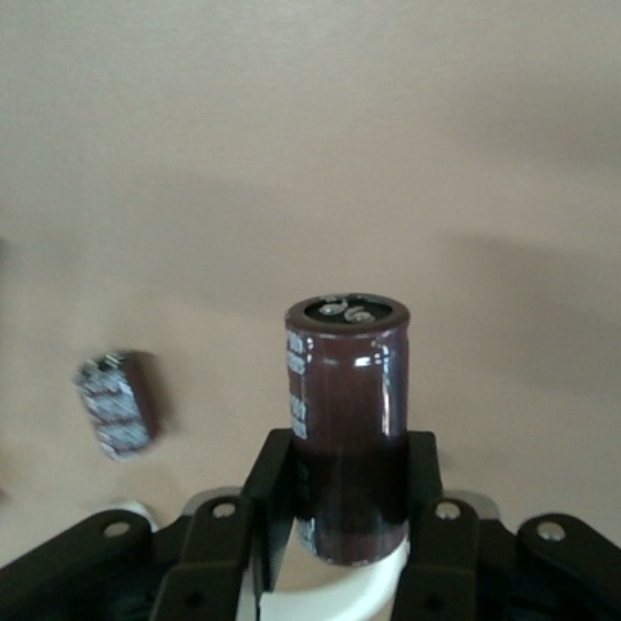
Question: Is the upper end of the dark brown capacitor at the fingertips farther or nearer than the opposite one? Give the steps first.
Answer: Ends: upper [344, 294]; lower [361, 565]
Axis, lower to upper (right, down, forward): x=-0.08, y=-0.97, z=-0.23
Result: Nearer

